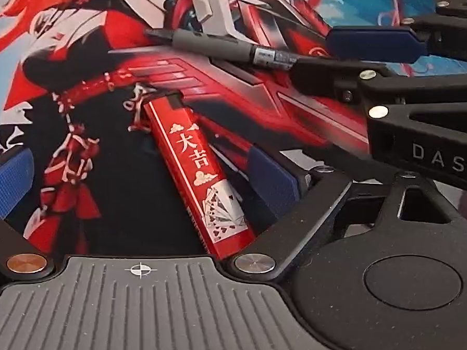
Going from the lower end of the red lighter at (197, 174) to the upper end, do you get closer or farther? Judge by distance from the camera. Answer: farther
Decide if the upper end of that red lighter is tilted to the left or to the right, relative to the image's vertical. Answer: left
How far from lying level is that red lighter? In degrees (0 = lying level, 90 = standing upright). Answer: 0 degrees
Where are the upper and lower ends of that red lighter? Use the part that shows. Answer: (157, 95) and (237, 252)
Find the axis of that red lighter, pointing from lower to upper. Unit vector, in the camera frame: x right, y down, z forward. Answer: [-0.47, -0.83, 0.30]
